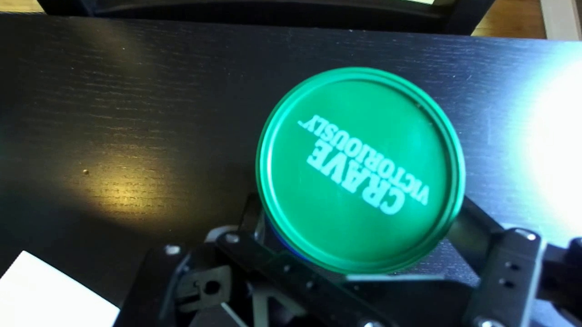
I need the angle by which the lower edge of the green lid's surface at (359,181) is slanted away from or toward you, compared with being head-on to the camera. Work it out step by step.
Normal (right, down, forward): (0.00, -0.20, -0.98)
Result: 9° toward
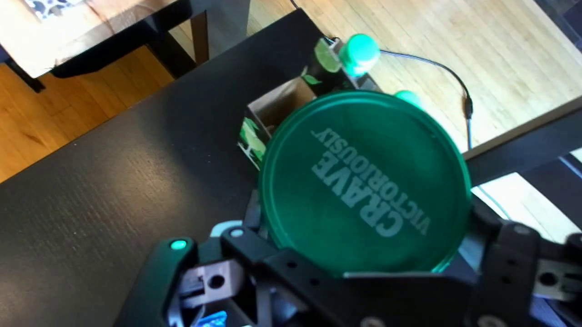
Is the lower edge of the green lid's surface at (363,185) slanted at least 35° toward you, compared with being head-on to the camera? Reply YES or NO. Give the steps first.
Normal (right, down, forward): (0.01, -0.36, -0.93)
Result: NO
